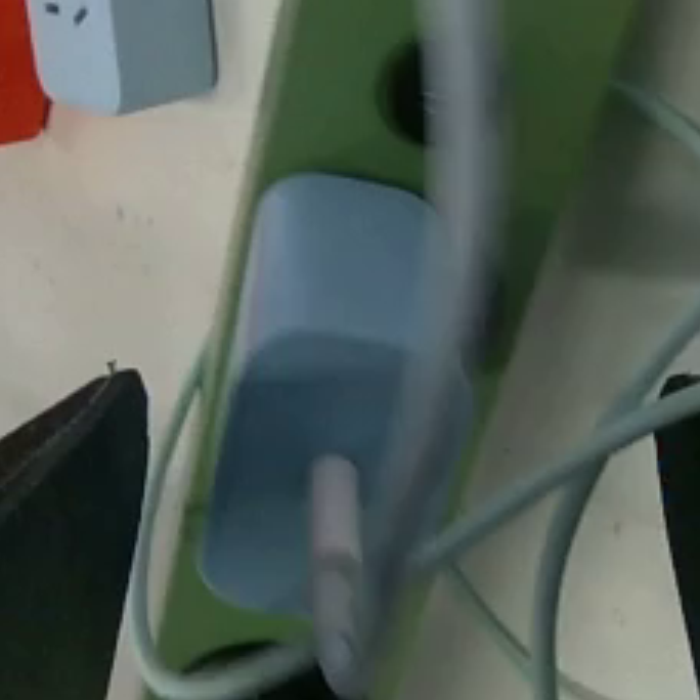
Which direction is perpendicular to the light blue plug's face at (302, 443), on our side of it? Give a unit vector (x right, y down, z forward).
[0.00, 0.40, -0.92]
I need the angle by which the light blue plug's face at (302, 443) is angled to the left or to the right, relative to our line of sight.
2° to the left
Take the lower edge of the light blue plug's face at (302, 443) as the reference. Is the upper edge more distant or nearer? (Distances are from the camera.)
nearer
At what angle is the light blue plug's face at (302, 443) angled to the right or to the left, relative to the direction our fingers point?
3° to the right
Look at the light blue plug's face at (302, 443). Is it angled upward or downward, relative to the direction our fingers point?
upward
